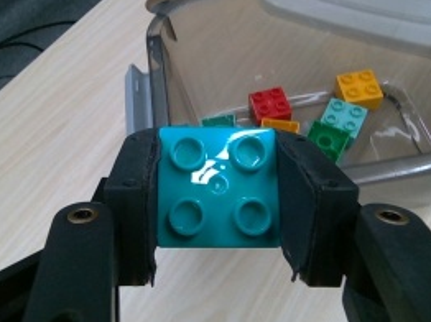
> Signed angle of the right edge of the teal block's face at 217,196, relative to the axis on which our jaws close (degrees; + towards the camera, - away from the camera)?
0
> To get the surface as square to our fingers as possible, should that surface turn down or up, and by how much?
turn it down by 28 deg
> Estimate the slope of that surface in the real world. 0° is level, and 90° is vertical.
23 deg
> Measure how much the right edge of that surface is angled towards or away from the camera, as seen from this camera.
away by 6 deg
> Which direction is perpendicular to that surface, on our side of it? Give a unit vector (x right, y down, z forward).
[0.09, -0.13, -0.99]
